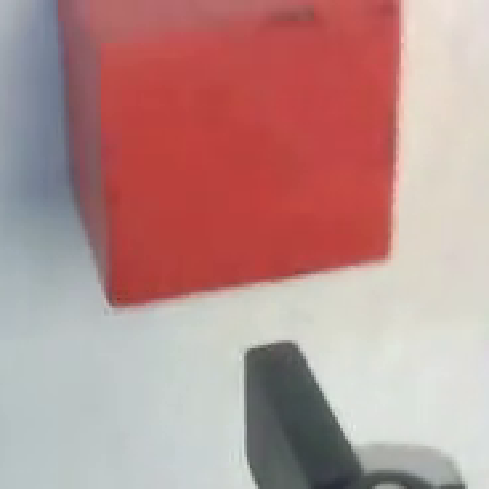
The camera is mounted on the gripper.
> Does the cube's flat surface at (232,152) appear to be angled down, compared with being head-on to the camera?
yes
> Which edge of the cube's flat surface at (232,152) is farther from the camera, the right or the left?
right
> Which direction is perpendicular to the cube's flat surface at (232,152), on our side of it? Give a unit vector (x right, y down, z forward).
(0.20, 0.44, -0.87)
